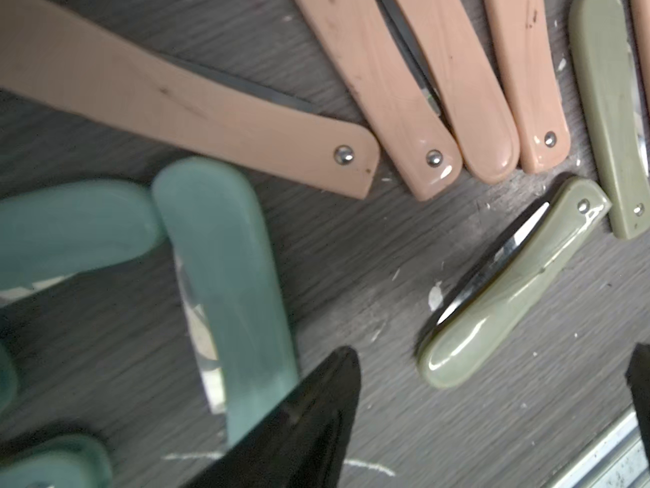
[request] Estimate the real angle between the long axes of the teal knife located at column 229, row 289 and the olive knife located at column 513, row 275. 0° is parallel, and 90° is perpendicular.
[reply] 51 degrees
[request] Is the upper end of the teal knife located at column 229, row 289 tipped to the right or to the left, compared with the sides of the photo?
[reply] Left
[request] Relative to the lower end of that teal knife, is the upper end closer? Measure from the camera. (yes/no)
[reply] Yes
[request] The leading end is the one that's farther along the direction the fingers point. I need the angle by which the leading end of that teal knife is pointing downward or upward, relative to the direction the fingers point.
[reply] 75 degrees up
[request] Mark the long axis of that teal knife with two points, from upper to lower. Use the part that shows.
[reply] column 200, row 157 and column 259, row 429
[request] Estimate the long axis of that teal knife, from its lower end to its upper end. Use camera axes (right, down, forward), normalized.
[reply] x=-0.18, y=-0.93, z=-0.32
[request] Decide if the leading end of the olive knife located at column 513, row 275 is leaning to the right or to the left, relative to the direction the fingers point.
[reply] Right
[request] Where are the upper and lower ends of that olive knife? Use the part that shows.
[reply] column 593, row 180 and column 424, row 379
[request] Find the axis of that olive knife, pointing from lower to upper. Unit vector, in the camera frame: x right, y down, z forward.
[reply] x=0.66, y=-0.70, z=-0.29
